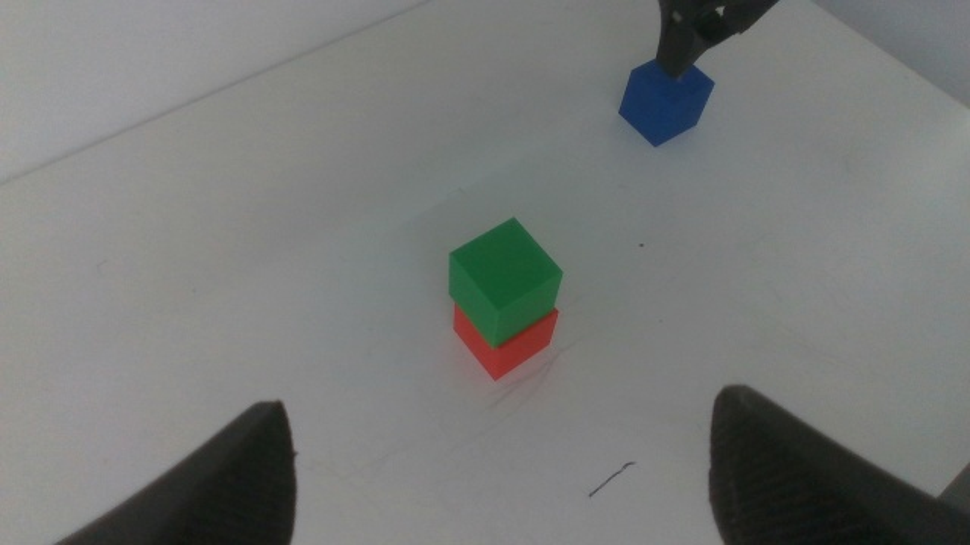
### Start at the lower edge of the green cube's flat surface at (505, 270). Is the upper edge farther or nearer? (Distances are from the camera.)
Farther

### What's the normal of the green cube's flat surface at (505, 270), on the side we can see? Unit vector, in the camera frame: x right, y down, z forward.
[0.09, -0.47, -0.88]

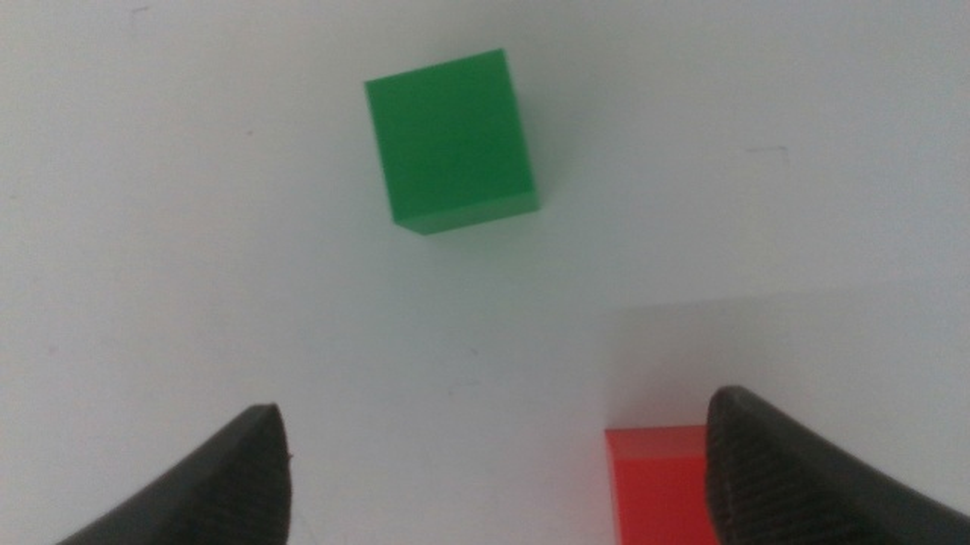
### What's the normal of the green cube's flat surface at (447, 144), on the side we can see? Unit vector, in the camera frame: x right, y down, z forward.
[-0.10, 0.00, -0.99]

